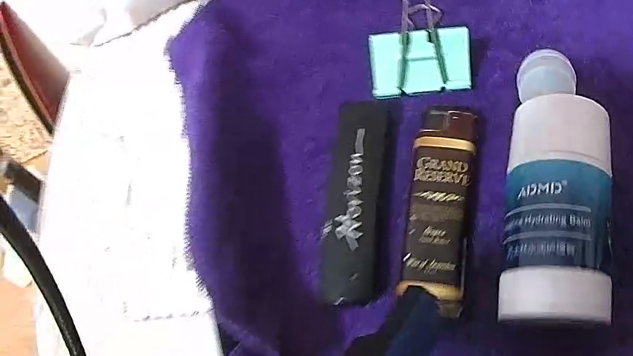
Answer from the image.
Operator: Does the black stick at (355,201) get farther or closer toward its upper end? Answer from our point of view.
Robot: Farther
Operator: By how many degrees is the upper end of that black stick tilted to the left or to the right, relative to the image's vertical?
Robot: Right by 7 deg
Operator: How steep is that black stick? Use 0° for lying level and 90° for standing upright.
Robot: 3 deg
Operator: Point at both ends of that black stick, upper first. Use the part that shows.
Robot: (372,98) and (346,306)
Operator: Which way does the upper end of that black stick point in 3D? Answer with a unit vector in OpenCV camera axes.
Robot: [0.17, -0.91, 0.38]
